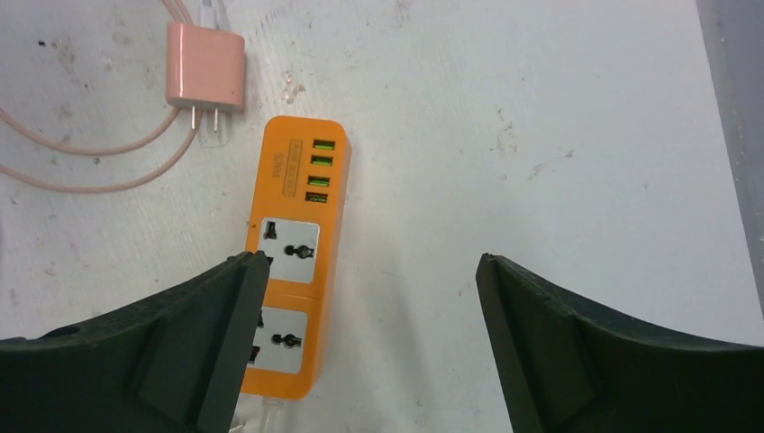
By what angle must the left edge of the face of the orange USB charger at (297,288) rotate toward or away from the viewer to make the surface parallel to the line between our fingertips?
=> Turn it 11 degrees away from the viewer
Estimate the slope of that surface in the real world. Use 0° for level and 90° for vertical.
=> 5 degrees
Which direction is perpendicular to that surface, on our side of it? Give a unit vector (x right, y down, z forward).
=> (0.21, -0.07, -0.98)
